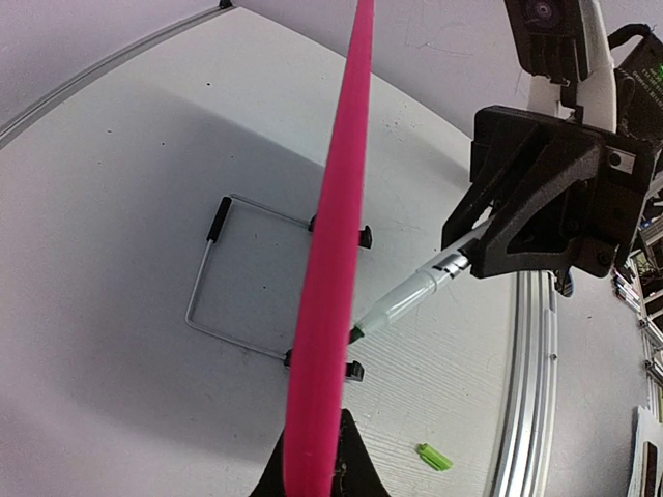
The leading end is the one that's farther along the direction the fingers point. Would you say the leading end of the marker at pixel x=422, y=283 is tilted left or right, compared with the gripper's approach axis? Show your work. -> Ends: right x=492, y=221; left x=350, y=341
Axis, left to right (right, down, forward): [0.78, -0.52, 0.34]
Fingers: [-0.02, -0.45, 0.90]
Result: right
